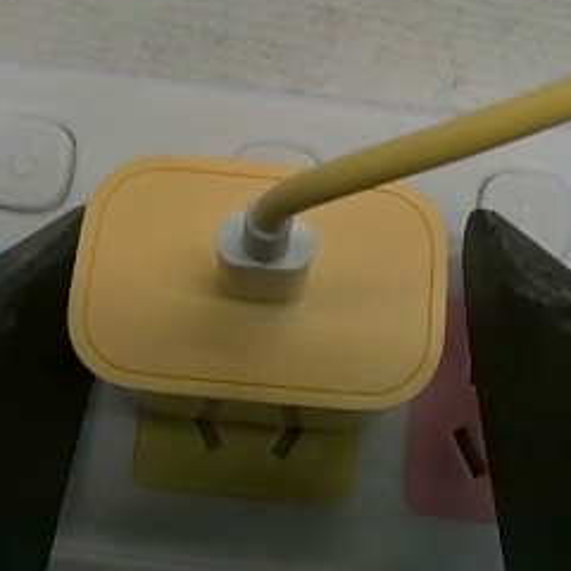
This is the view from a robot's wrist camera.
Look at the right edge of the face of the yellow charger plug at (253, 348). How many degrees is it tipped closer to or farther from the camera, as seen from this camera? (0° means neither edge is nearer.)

closer by 2°

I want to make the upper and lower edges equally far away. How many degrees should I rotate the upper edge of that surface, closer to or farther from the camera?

turn it closer to the camera by 7°

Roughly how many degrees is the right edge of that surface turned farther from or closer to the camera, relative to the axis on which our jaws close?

farther by 2°

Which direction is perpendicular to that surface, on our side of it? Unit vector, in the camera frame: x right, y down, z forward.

(0.00, -0.18, -0.98)

